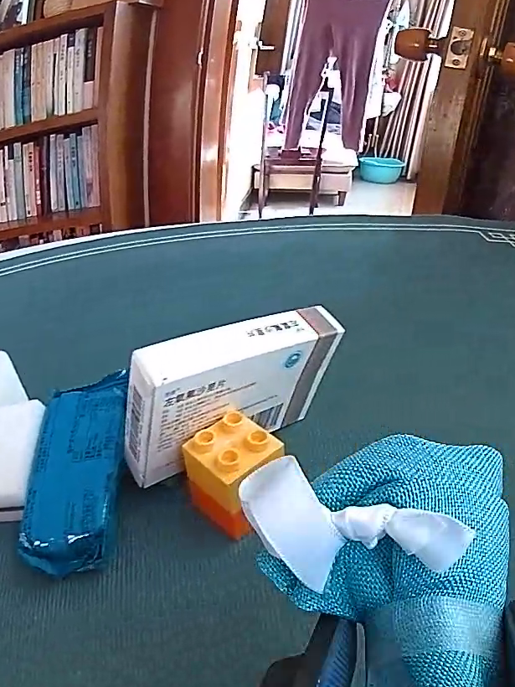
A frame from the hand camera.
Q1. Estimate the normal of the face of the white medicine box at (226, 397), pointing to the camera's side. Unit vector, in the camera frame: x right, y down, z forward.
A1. [0.56, 0.62, -0.55]

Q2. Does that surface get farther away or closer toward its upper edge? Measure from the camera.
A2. Closer.

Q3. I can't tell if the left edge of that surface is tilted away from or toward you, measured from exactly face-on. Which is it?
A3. Toward.

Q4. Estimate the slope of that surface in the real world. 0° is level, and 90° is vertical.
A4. 76 degrees.

